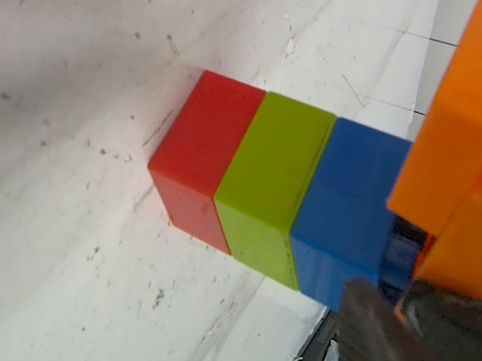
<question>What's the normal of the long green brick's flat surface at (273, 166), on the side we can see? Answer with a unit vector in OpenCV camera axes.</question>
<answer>[-0.09, -0.46, -0.89]</answer>
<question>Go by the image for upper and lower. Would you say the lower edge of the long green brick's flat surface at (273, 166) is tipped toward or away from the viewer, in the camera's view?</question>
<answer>toward the viewer</answer>
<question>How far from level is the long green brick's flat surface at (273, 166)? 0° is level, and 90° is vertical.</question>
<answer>88 degrees</answer>
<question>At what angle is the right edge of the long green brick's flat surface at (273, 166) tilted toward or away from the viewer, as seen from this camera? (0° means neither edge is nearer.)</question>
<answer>toward the viewer by 3 degrees</answer>
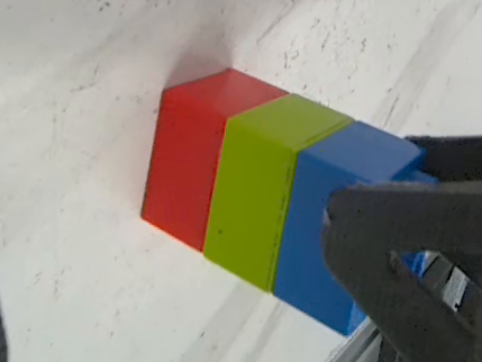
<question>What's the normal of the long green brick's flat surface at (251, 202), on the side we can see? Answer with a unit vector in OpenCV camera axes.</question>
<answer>[-0.43, 0.33, -0.84]</answer>
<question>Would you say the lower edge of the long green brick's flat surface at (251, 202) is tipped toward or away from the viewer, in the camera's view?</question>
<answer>away from the viewer</answer>
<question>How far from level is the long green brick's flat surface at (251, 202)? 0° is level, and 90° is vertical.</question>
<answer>83 degrees</answer>
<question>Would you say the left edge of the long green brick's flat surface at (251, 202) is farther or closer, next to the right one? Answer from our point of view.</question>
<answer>farther</answer>
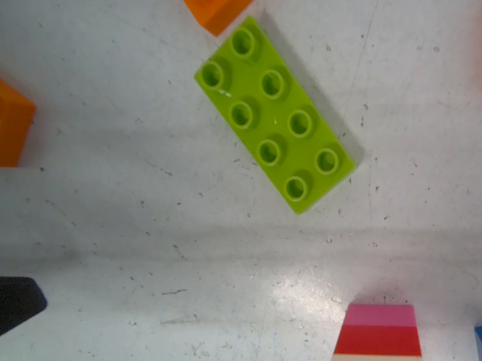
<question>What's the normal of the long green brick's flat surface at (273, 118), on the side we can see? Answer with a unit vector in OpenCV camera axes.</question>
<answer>[-0.47, 0.02, -0.88]</answer>
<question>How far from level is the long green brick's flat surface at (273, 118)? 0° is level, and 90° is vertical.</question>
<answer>1 degree</answer>
